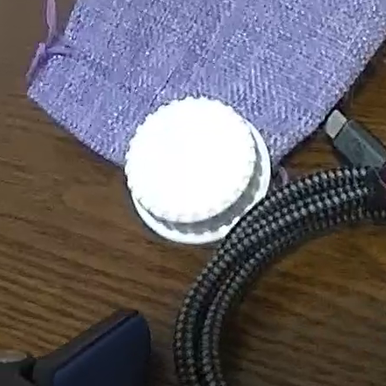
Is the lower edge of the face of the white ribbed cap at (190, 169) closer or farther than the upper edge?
closer
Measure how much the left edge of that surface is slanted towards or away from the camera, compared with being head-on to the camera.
15 degrees away
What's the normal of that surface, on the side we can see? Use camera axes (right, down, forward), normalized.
[-0.23, -0.34, -0.91]
